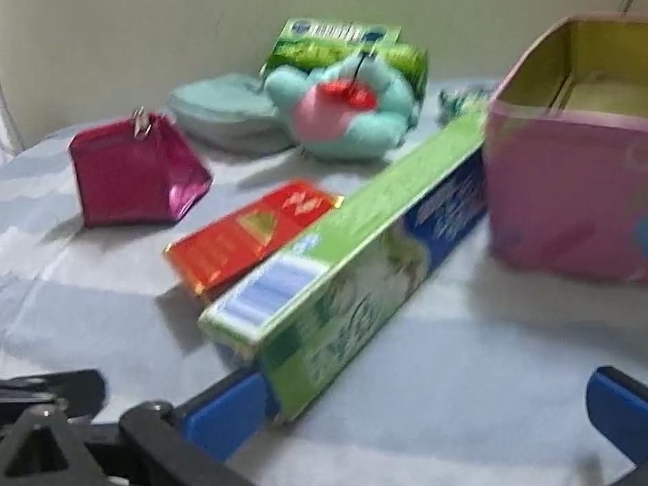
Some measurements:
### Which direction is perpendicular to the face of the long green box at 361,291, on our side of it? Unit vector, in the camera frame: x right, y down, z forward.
x=0.72, y=0.18, z=-0.67

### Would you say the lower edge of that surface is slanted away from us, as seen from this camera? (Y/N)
Y

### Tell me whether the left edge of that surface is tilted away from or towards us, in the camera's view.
Towards us.

